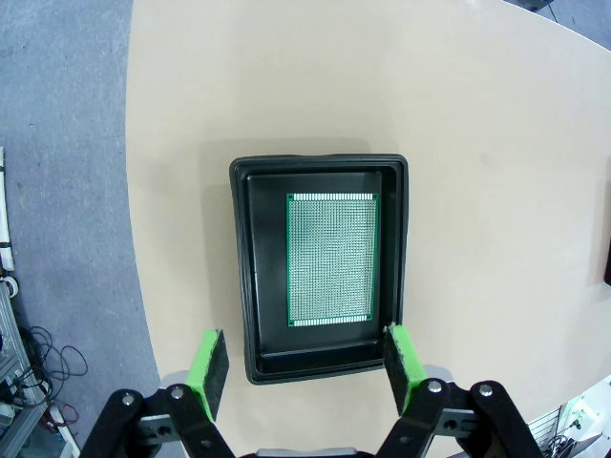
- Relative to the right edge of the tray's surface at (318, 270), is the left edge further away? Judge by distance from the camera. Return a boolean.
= False
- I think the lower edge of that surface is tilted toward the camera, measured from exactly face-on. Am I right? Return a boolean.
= False
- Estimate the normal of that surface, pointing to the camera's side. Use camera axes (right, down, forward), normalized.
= [0.15, 0.19, -0.97]
